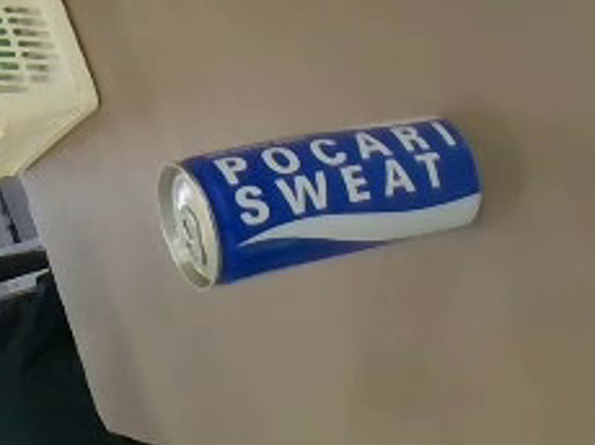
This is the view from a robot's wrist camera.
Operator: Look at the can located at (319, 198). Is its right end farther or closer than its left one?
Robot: farther
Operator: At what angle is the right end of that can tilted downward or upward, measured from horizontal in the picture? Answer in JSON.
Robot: {"direction": "up", "degrees": 12}
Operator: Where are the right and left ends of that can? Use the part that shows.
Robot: (476, 167) and (164, 236)
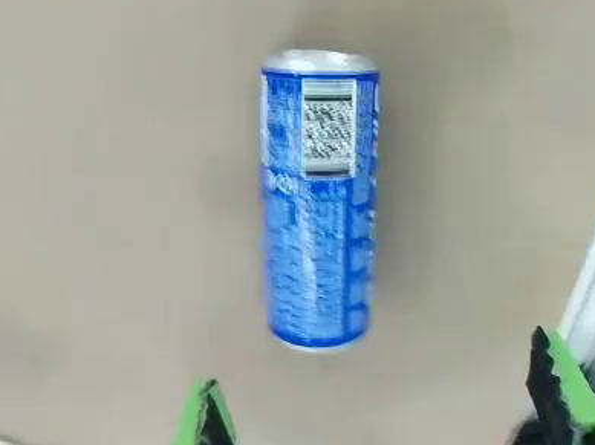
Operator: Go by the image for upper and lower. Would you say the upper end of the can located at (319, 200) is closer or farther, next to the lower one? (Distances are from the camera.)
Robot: closer
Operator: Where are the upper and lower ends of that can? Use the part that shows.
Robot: (320, 49) and (319, 350)
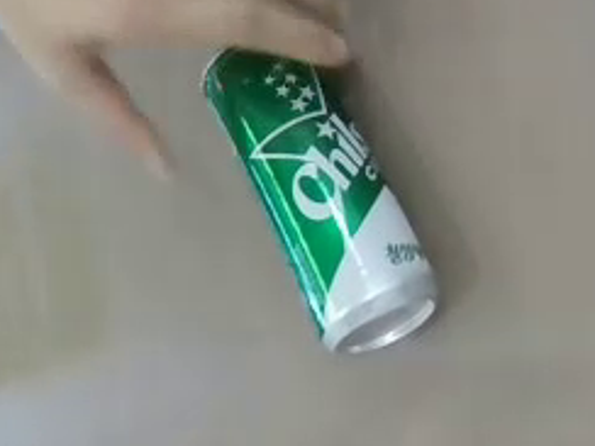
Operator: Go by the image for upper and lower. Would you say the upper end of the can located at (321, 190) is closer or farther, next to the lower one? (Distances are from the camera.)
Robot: farther
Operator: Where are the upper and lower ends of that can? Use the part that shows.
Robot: (240, 42) and (394, 342)
